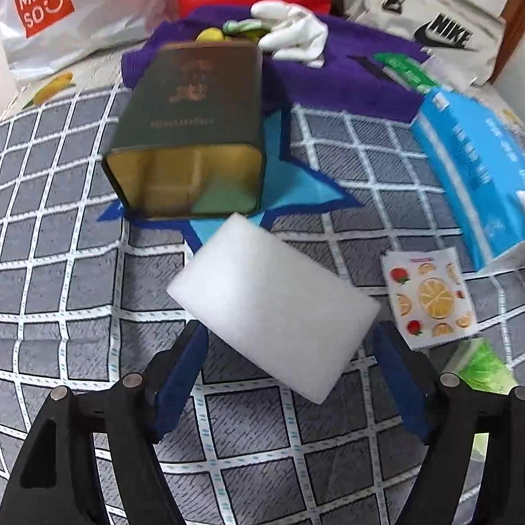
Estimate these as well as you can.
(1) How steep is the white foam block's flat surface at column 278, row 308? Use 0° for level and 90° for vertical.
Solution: 9 deg.
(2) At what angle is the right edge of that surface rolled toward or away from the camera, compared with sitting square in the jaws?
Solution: 0 deg.
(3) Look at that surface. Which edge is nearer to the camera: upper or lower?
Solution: Lower.
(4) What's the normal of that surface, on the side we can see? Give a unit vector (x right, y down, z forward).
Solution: (-0.07, -0.44, -0.90)
